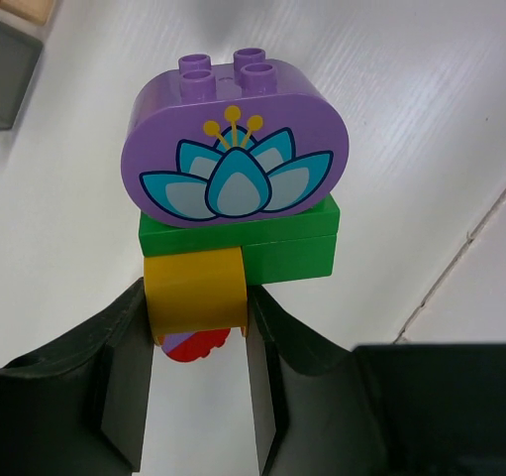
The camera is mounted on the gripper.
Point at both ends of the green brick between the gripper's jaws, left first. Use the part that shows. (x=140, y=246) and (x=340, y=221)
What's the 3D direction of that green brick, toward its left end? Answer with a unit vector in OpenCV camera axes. [-0.99, 0.12, -0.09]
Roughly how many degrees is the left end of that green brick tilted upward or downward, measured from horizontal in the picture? Downward by 7°.
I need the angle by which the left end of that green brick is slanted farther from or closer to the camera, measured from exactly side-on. Closer to the camera by 3°.
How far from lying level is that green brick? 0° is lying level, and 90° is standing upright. 5°.
